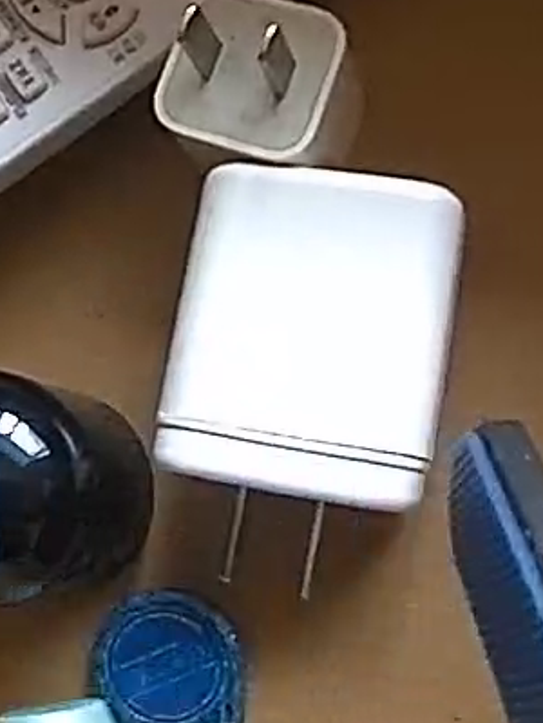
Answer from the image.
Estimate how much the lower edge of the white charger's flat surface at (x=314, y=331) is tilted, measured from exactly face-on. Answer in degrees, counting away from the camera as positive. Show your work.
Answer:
Normal (right, down, forward): x=-0.15, y=-0.10, z=-0.98
Result: -7
